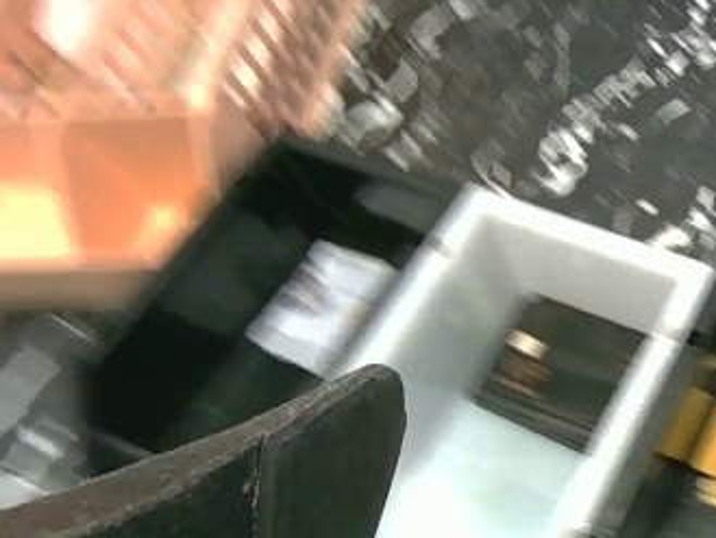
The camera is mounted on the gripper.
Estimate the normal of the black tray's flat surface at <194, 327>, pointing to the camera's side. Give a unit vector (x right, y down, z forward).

[0.71, 0.28, -0.64]

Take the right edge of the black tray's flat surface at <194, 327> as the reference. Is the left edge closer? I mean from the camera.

yep

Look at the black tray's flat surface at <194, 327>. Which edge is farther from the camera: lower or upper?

lower

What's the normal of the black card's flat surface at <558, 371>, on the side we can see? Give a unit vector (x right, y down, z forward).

[-0.42, -0.47, -0.77]

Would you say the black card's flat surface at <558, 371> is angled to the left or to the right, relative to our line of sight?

left

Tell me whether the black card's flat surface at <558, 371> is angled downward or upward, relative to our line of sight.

up

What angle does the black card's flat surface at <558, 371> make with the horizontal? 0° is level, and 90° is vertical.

5°

